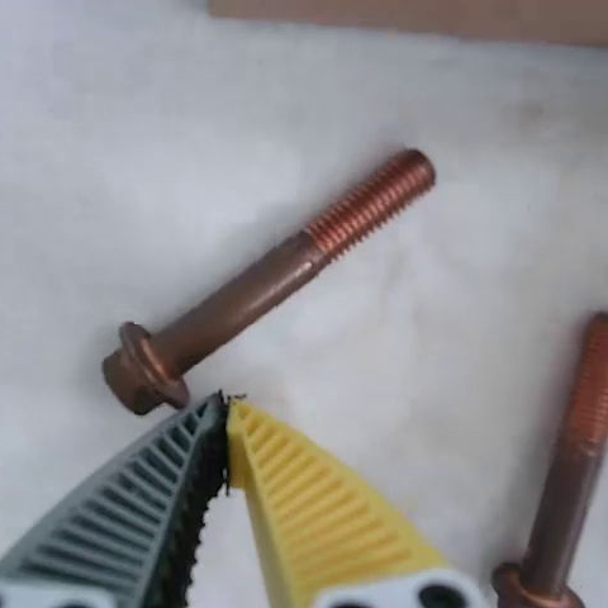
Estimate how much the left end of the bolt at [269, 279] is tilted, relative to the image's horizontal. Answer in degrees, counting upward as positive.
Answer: -37
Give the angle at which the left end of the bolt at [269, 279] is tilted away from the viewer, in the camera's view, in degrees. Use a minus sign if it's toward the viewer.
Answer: -1
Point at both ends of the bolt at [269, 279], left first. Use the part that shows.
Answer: [114, 395] and [428, 159]
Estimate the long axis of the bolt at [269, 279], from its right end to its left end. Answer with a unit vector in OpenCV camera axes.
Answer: (-0.80, 0.60, -0.04)
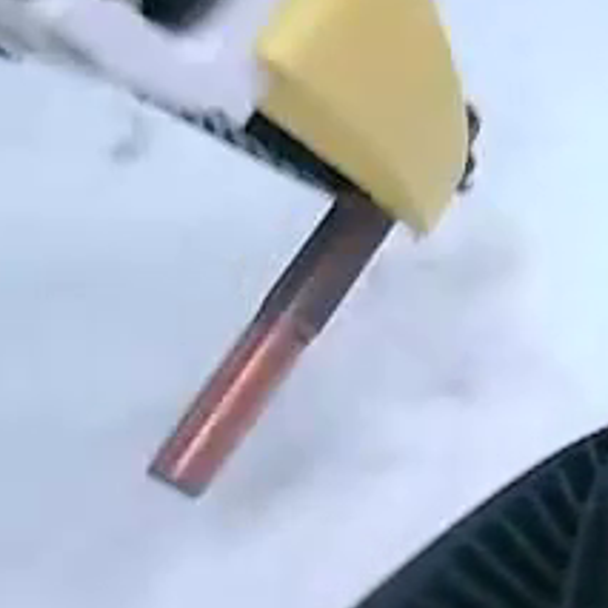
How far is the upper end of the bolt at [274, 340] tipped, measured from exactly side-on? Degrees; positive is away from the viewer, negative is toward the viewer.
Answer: 13
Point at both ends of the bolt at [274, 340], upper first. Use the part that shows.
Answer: [371, 203] and [170, 486]
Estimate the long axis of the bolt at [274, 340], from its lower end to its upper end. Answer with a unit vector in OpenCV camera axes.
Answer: (0.53, -0.81, 0.25)
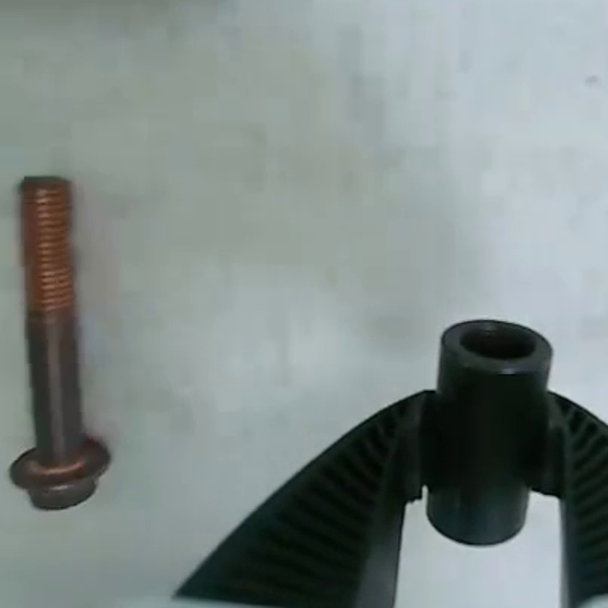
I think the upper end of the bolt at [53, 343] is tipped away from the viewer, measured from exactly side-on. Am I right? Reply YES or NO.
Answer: NO
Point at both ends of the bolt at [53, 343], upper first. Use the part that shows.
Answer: [45, 177] and [63, 509]
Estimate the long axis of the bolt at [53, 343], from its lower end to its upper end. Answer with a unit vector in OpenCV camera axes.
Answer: (0.07, -0.93, -0.36)
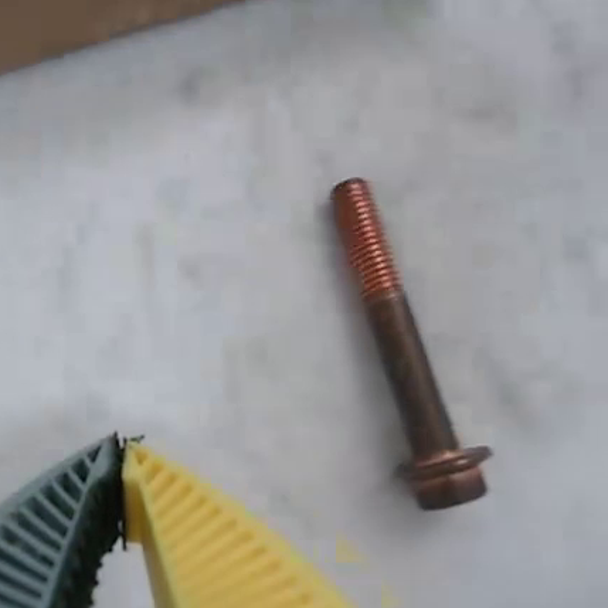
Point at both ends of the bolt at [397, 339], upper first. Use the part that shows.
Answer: [340, 182] and [457, 506]
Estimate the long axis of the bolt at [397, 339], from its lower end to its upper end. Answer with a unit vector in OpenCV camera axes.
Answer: (-0.30, -0.93, 0.21)
